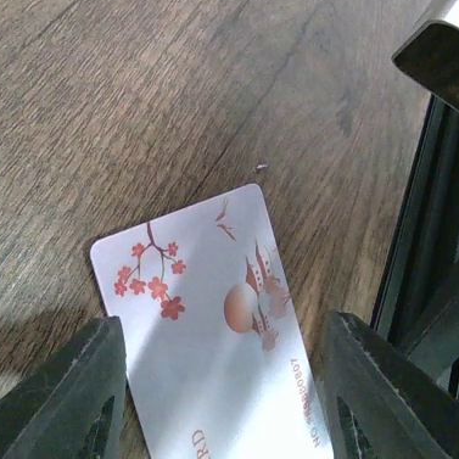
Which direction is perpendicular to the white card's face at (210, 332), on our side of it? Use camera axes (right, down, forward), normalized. (0.66, -0.07, -0.75)
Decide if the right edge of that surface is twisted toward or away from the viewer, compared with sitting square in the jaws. Away from the viewer
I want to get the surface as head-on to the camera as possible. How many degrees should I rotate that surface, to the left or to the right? Turn it to the left by 39 deg
